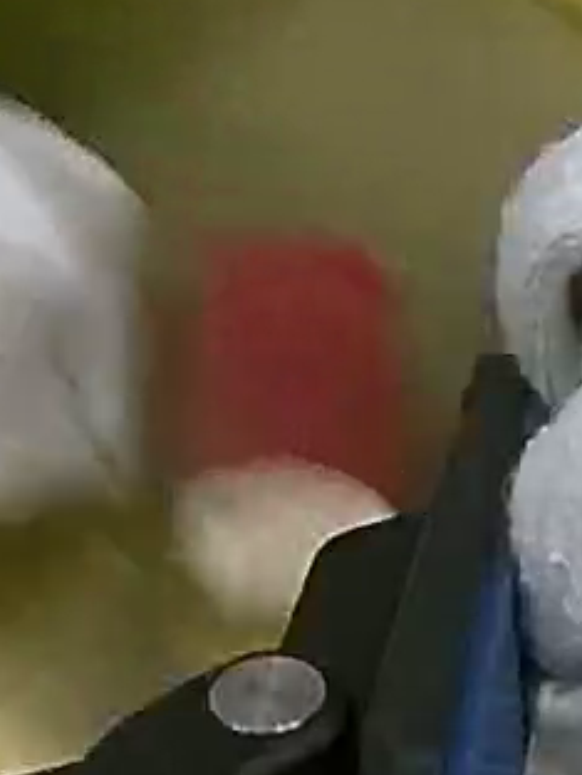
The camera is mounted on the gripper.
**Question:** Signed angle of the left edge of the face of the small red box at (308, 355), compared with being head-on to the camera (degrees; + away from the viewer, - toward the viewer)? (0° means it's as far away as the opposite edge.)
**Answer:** -2

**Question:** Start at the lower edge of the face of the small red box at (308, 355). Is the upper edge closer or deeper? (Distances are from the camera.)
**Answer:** deeper

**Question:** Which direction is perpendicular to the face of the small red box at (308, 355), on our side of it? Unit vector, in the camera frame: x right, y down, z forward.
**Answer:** x=0.02, y=-0.67, z=-0.75

